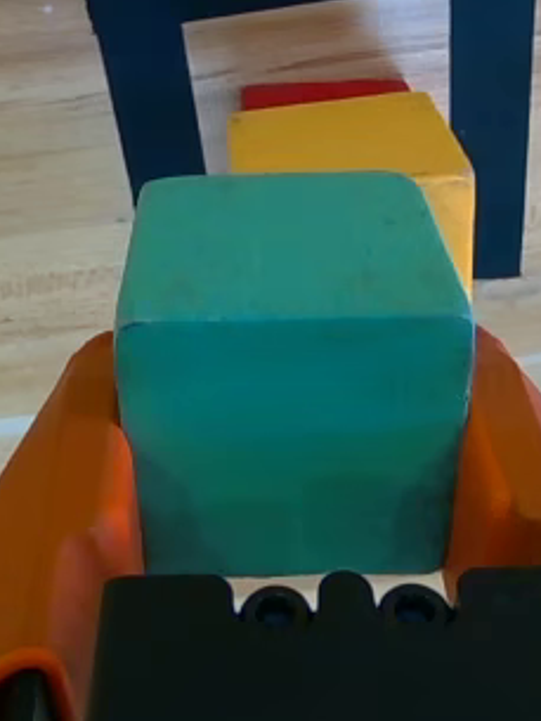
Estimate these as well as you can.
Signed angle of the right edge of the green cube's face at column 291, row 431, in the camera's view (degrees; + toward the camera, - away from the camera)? -4
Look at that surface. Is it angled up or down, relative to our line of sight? Down
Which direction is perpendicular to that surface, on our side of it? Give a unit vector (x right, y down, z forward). [0.04, 0.53, -0.85]
